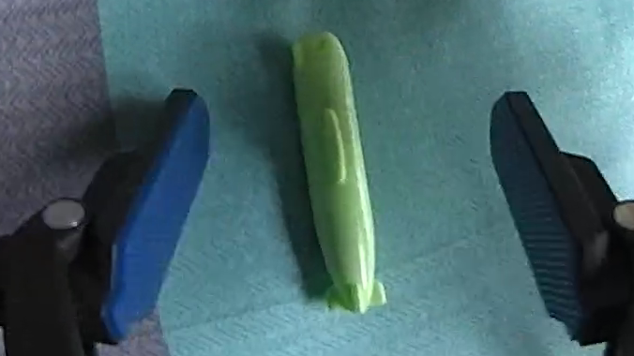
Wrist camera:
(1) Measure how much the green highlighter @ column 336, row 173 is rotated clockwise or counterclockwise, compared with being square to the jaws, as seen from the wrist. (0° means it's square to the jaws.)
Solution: 11 degrees CCW
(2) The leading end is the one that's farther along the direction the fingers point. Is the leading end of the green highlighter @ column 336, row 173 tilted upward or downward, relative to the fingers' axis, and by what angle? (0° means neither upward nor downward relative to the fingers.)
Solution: 54 degrees up
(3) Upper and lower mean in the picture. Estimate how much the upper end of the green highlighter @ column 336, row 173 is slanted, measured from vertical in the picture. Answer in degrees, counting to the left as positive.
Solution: 9
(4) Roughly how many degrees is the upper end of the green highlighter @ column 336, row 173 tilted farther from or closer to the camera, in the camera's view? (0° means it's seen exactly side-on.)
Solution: 1 degree closer
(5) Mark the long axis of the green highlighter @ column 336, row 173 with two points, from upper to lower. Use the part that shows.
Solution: column 315, row 33 and column 360, row 312
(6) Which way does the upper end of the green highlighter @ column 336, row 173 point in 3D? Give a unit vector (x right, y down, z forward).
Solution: x=-0.15, y=-0.99, z=-0.01
